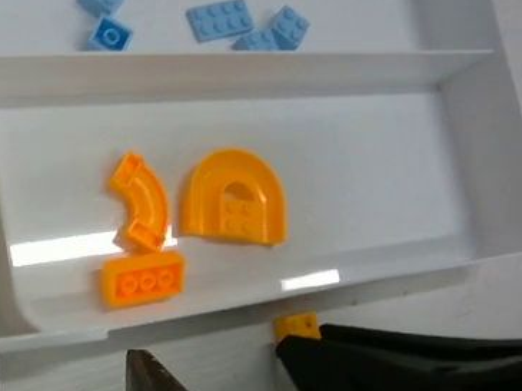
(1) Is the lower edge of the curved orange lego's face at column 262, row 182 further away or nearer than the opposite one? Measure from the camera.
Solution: Nearer
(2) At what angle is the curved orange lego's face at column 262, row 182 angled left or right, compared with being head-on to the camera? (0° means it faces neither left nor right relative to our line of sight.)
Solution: 34° right
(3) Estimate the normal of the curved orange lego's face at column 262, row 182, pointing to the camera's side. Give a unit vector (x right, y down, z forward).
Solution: [0.53, -0.27, -0.80]
